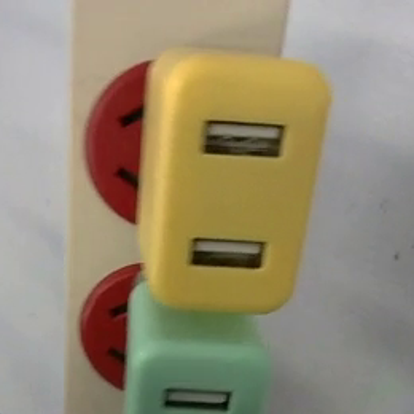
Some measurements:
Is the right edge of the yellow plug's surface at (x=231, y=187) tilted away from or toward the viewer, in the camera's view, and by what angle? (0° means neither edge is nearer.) 5° away from the viewer
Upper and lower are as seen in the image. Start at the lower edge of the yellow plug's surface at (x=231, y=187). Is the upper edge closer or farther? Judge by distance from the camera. Closer
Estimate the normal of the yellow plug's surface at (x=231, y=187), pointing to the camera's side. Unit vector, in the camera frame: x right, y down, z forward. (0.05, 0.20, -0.98)
